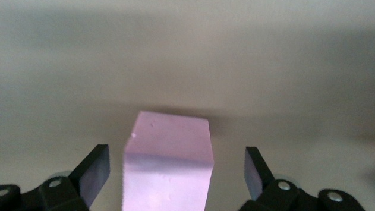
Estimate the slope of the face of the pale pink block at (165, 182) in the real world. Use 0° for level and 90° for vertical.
1 deg

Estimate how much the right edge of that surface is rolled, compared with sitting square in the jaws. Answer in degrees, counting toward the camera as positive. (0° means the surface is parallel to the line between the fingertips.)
1

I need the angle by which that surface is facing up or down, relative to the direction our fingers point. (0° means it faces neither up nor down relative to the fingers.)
11 deg down

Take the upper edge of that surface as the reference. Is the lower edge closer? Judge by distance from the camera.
no

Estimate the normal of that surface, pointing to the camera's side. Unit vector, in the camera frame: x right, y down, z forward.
x=-0.03, y=0.42, z=-0.91

